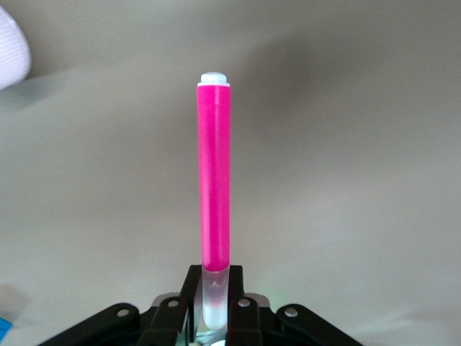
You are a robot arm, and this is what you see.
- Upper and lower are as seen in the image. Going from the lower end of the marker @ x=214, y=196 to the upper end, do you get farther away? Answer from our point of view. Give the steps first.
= Ends: upper x=213, y=72; lower x=217, y=328
Axis, lower to upper (right, down, forward): (0.00, -0.96, -0.27)
Result: No
